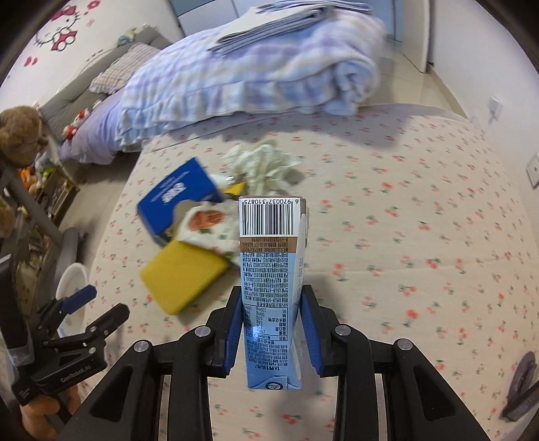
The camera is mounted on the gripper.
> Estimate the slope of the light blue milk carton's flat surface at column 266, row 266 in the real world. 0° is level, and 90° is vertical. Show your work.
Normal (right, down, forward): [-0.07, -0.03, -1.00]
Up: [-0.21, -0.50, -0.84]
Result: 29°
